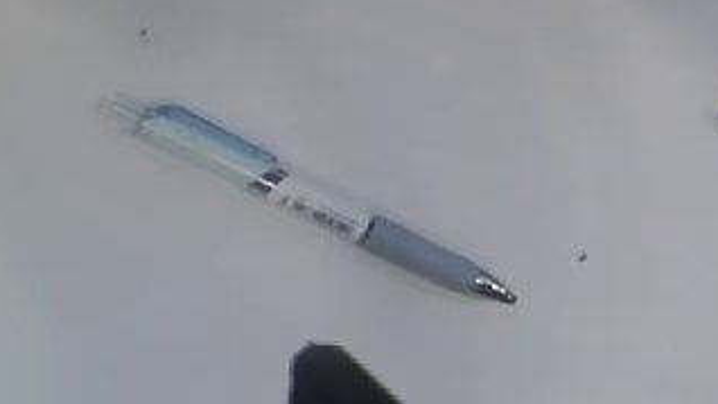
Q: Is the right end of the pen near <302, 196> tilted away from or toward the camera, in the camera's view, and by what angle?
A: 9° away from the camera.
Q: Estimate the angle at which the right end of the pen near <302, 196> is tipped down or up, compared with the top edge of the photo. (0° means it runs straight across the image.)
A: 28° down.
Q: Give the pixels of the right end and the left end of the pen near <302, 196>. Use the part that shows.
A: <513, 305> and <111, 96>
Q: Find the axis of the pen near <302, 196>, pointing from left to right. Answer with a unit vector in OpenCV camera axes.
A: (0.86, 0.46, 0.20)
